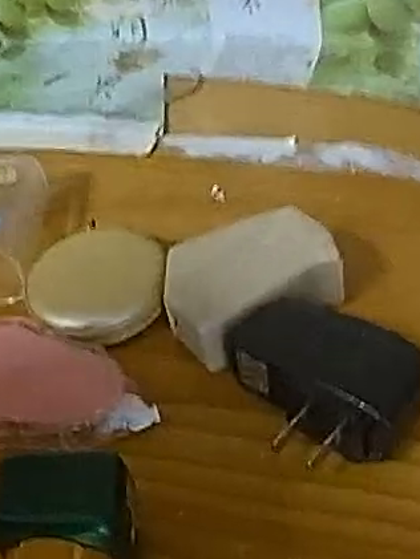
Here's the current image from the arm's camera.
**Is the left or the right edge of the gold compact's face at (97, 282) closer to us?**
right

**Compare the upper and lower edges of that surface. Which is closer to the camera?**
lower

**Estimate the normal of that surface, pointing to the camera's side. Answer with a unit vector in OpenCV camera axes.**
[-0.14, -0.67, -0.72]

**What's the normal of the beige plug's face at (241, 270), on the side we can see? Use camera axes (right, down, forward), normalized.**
[-0.21, -0.68, -0.71]

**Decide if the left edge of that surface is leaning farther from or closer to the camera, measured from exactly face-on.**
farther

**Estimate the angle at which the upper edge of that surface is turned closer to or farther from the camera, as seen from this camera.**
farther by 44 degrees

